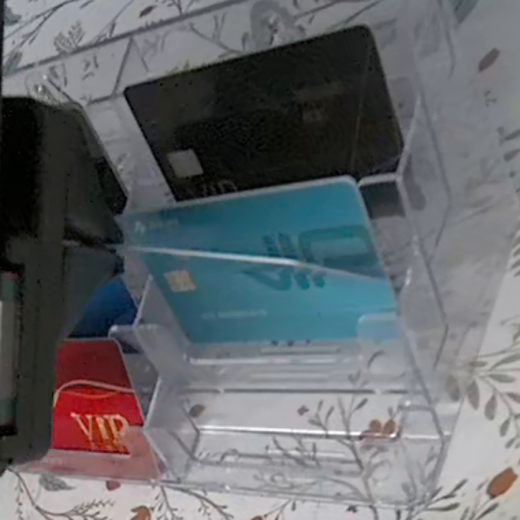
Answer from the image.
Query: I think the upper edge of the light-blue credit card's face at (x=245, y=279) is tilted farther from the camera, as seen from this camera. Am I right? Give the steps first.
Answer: Normal (right, down, forward): (-0.40, 0.66, -0.64)
Result: no
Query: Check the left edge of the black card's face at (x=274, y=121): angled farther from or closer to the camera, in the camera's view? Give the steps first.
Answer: Normal (right, down, forward): (-0.40, 0.66, -0.64)
Result: farther
